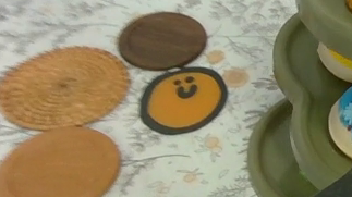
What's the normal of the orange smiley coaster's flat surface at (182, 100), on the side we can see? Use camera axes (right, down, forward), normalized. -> [-0.16, -0.62, -0.77]
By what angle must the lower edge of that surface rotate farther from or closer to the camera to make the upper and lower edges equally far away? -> turn it 38° farther from the camera
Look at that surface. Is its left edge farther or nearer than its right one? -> farther
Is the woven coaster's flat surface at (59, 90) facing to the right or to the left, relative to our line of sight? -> left
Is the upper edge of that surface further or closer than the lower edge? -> further
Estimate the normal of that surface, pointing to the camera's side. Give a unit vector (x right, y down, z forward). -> [-0.15, -0.62, -0.77]
